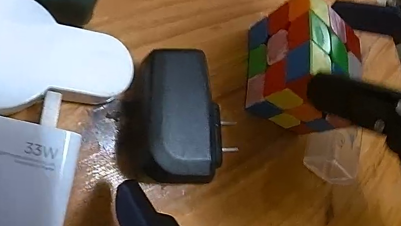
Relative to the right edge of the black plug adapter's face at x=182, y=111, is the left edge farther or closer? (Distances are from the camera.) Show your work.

Normal (right, down, forward): (0.46, -0.25, -0.85)
Result: Closer

